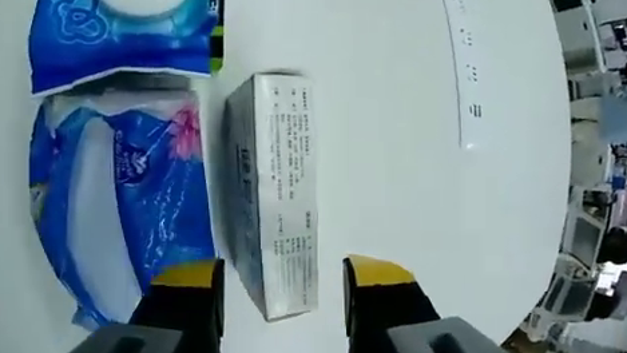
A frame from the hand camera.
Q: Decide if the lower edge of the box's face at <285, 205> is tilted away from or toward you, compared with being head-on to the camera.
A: away from me
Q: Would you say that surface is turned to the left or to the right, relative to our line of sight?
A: to the right
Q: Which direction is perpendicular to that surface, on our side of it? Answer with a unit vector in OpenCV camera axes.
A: x=0.46, y=0.11, z=-0.88
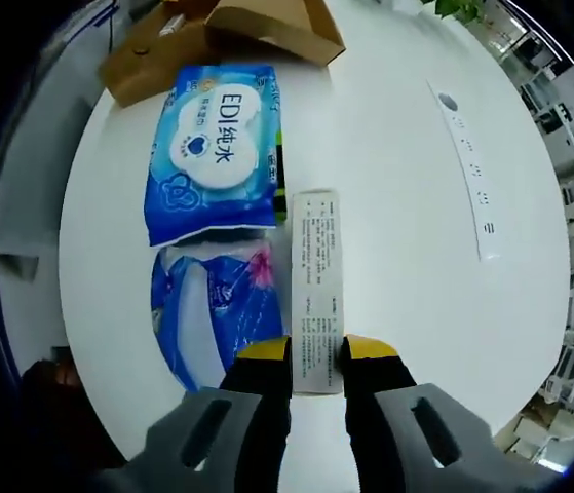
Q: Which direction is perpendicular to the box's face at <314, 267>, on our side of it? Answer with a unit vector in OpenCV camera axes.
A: x=-0.19, y=-0.21, z=-0.96
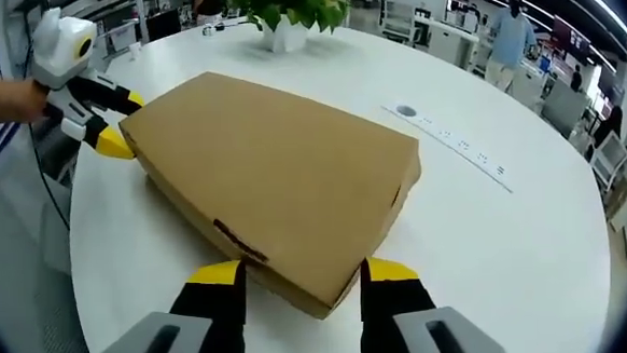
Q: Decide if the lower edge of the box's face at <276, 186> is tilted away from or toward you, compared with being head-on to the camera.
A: toward me
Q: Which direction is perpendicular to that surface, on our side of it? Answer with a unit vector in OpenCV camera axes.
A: x=0.06, y=-0.68, z=-0.73
